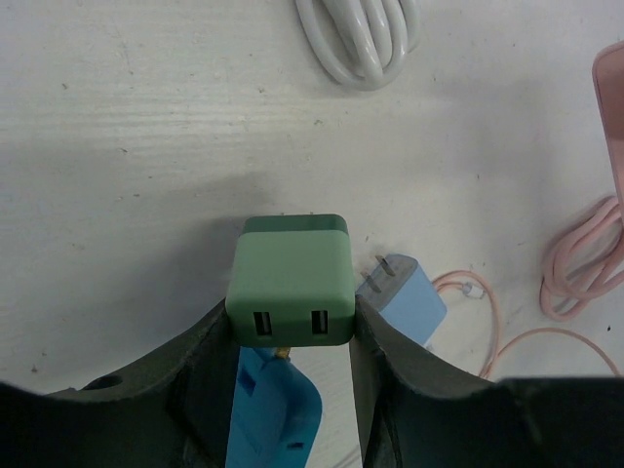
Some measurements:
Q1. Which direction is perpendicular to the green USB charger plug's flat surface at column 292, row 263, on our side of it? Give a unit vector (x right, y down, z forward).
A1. x=-0.02, y=-0.72, z=-0.69

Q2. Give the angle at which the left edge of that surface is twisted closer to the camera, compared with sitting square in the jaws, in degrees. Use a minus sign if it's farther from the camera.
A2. -1

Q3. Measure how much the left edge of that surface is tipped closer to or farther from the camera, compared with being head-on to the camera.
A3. Farther from the camera by 4°.

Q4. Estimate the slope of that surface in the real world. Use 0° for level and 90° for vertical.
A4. 62°.

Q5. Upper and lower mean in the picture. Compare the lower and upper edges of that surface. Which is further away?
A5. The upper edge.

